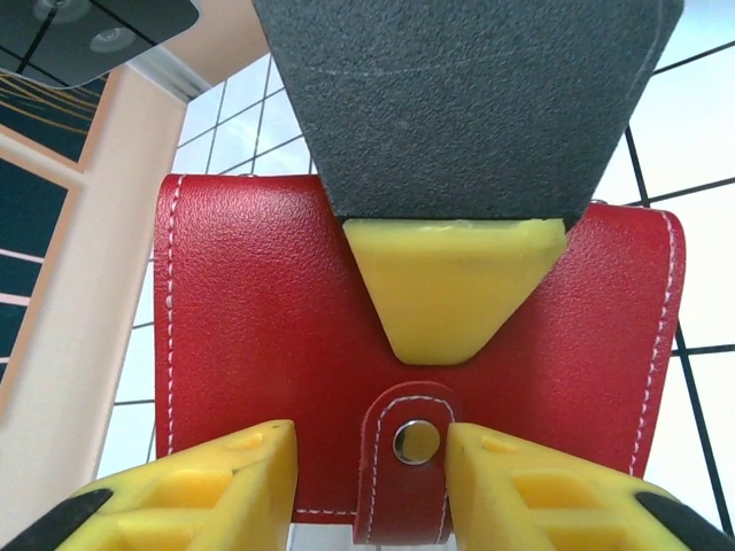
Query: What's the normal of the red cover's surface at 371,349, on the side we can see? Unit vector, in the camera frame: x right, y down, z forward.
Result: [0.02, 0.15, -0.99]
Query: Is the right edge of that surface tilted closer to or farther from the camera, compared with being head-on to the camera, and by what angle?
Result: farther by 2 degrees
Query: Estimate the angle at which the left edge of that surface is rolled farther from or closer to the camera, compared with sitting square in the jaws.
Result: closer by 1 degree
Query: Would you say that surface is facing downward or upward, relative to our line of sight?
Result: down
